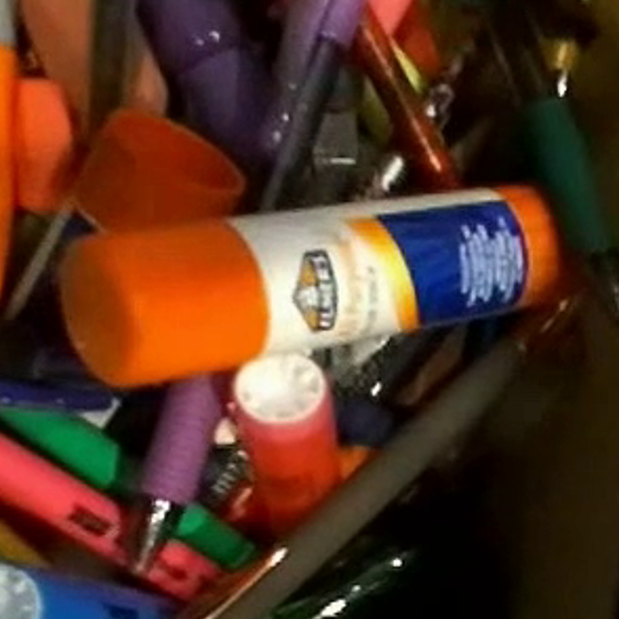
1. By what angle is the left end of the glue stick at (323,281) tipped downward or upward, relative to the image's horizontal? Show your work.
Ends: left (66,325); right (557,241)
Result: Down by 10 deg.
